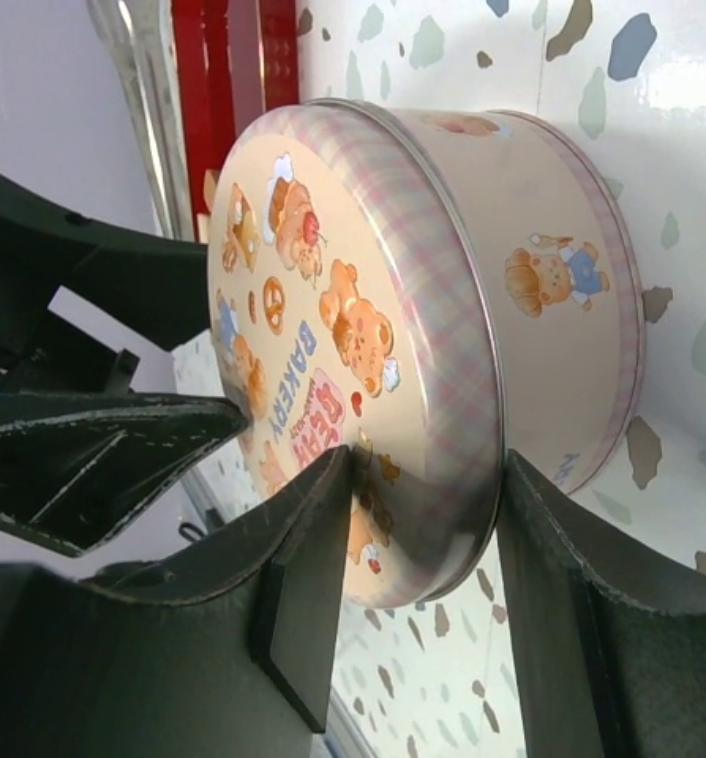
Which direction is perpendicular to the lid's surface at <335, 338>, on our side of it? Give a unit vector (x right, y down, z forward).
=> (-0.84, 0.20, -0.49)
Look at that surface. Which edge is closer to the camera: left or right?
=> the right edge
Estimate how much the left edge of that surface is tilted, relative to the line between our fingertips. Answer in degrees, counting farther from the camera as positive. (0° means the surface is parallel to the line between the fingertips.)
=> 51
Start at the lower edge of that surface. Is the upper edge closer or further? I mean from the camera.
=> closer
